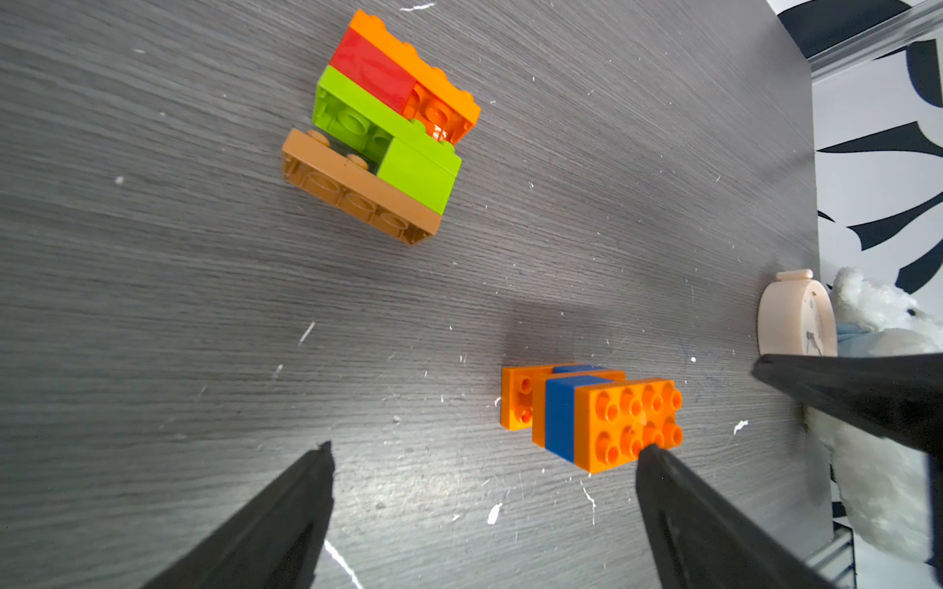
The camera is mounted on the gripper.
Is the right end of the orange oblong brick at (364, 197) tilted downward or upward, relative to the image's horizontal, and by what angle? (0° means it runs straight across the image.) 31° downward
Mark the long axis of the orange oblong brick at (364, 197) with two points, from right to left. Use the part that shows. (433, 238) and (281, 147)
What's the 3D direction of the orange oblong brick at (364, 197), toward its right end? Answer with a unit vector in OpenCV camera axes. [0.80, 0.40, 0.44]
